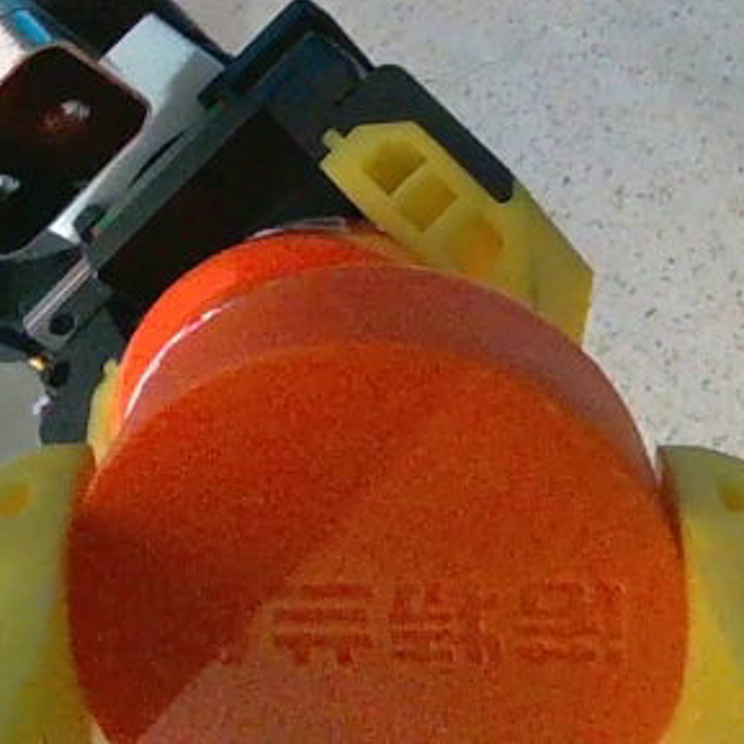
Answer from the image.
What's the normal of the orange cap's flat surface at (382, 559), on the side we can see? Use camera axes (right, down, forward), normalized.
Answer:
(-0.01, 0.29, -0.96)
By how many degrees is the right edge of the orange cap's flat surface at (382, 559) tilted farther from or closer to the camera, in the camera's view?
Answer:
0 degrees
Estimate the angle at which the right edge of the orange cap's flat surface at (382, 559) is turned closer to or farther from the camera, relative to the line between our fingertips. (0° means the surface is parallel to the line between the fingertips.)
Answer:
0 degrees
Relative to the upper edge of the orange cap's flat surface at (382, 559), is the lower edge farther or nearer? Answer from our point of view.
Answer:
farther
